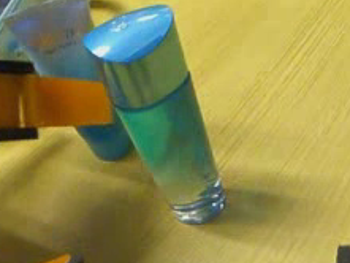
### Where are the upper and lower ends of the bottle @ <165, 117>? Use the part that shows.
<127, 13> and <205, 221>

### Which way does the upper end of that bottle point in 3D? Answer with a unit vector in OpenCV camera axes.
[-0.24, -0.75, -0.61]

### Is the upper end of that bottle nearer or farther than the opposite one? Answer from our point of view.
Nearer

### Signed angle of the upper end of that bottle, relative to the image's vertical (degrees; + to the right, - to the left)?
-21

